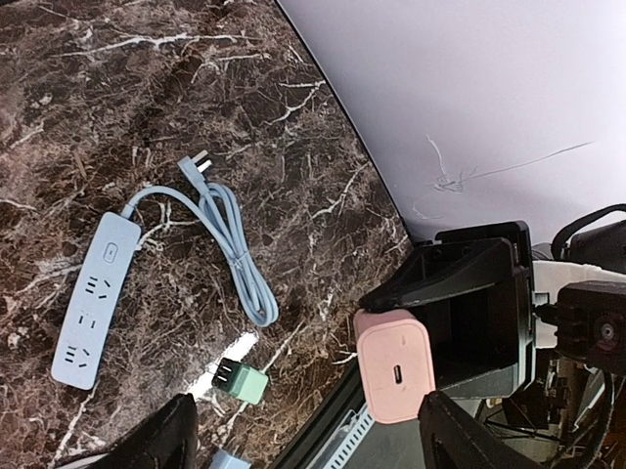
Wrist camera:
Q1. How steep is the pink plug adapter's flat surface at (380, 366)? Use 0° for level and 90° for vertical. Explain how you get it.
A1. Normal (right, down, forward): x=-0.11, y=-0.01, z=-0.99
Up: x=0.65, y=-0.16, z=-0.74
Result: 48°

